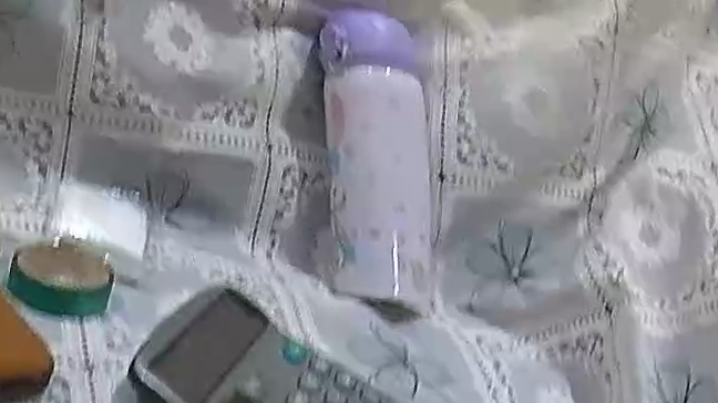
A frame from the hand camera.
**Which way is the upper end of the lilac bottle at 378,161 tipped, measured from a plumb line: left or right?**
left

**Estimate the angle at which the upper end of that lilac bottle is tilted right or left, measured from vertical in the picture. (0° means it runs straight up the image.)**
left by 3 degrees

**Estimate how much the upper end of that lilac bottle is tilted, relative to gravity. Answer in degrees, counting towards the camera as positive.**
-25

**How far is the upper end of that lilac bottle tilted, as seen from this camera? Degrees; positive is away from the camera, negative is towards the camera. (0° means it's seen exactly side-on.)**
10

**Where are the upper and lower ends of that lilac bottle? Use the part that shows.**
364,10 and 382,316

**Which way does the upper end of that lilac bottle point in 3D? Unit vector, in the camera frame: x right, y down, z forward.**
x=0.01, y=-0.99, z=0.12

